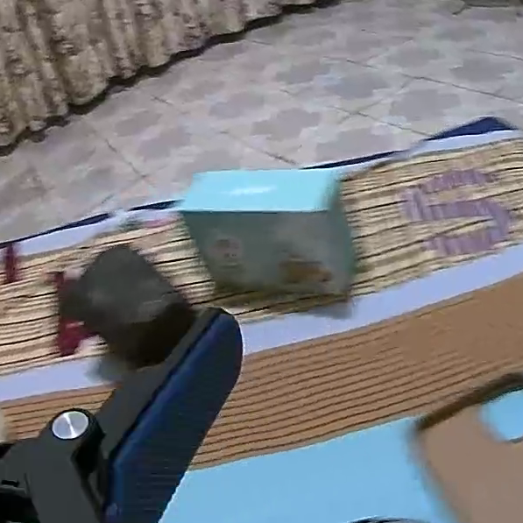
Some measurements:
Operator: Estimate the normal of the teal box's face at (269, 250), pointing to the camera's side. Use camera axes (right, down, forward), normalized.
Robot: (-0.37, 0.63, -0.68)
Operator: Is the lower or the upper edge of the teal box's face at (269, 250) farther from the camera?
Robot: Lower.
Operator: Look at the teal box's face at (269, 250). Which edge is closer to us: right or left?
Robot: Right.
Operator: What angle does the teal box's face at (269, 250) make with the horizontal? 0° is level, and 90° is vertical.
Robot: 87°.
